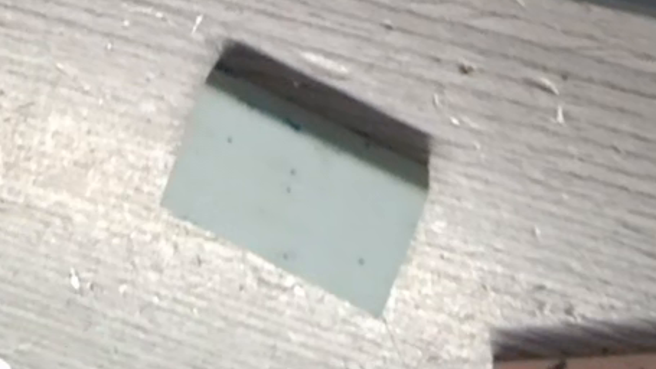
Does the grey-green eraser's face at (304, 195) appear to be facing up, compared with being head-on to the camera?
no

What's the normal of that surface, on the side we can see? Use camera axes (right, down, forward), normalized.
x=-0.16, y=0.42, z=-0.89

